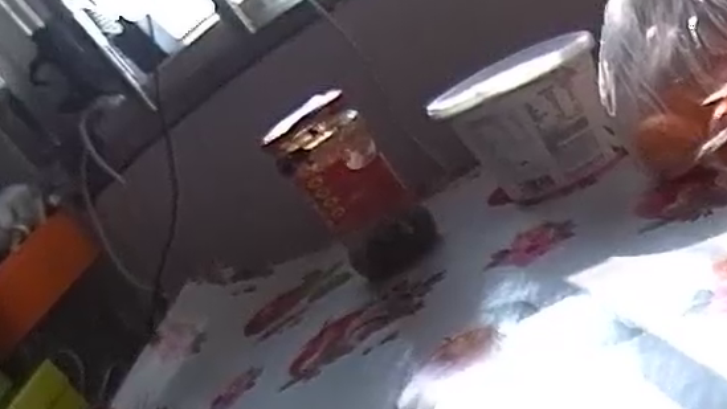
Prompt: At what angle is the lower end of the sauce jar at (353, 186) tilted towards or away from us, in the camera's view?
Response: 10° away

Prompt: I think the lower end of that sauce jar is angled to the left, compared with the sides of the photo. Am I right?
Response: No

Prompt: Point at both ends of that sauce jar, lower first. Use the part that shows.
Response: (408, 266) and (297, 107)

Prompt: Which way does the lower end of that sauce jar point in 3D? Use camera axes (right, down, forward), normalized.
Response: x=0.55, y=0.81, z=0.20

